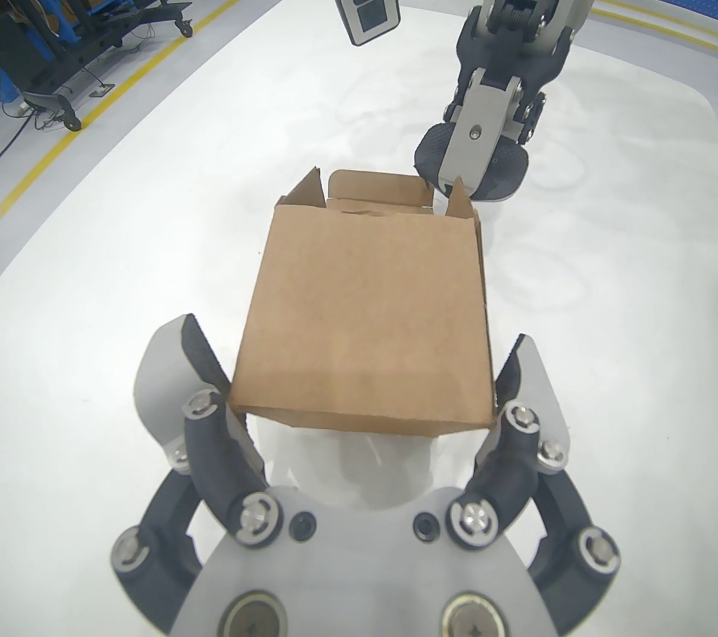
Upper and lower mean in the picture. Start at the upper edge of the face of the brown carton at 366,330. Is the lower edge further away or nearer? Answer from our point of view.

nearer

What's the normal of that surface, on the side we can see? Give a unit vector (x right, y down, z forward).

(-0.01, -0.40, -0.92)

